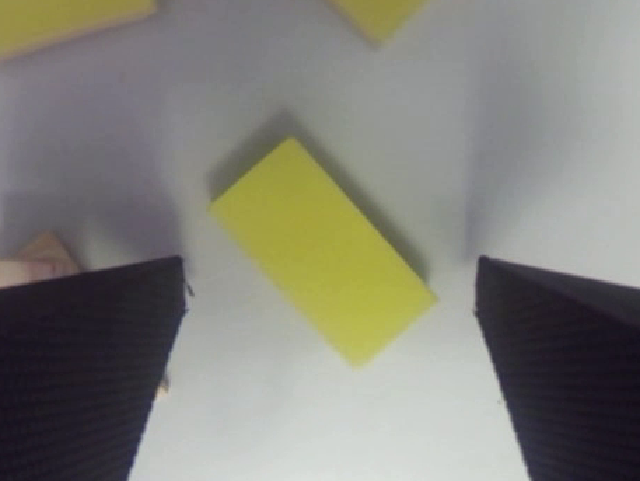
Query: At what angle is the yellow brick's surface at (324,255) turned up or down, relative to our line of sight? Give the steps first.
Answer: Normal (right, down, forward): [0.05, 0.12, -0.99]
Result: 8 deg down
